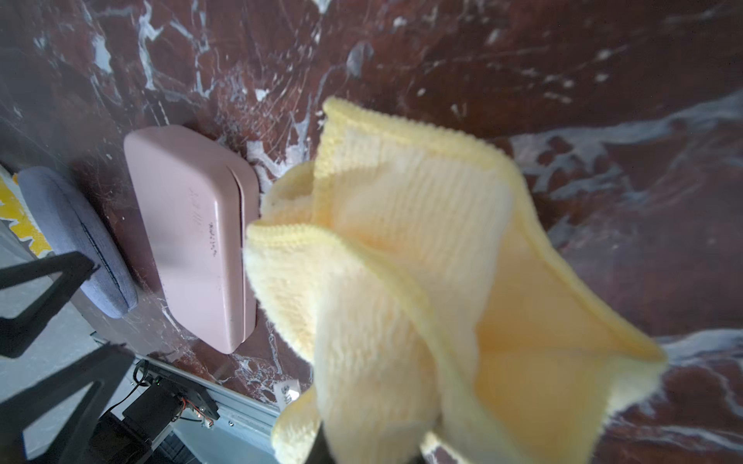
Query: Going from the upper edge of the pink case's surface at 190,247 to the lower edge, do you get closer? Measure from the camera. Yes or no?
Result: no
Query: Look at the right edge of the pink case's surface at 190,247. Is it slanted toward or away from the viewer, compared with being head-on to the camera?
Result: toward
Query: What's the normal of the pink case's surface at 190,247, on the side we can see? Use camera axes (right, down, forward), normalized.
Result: x=-0.37, y=0.46, z=-0.81
